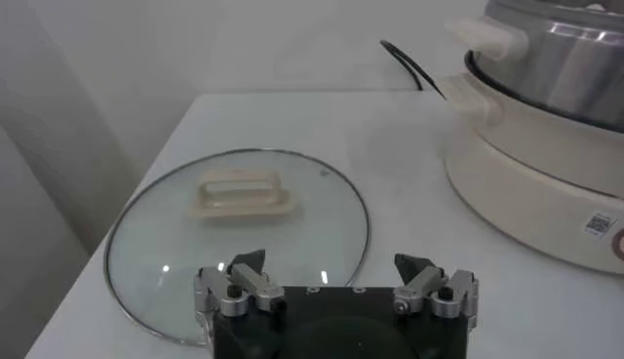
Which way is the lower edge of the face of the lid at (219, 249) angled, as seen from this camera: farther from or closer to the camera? closer to the camera
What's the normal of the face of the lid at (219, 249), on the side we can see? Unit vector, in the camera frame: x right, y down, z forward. (0.01, -0.78, -0.63)
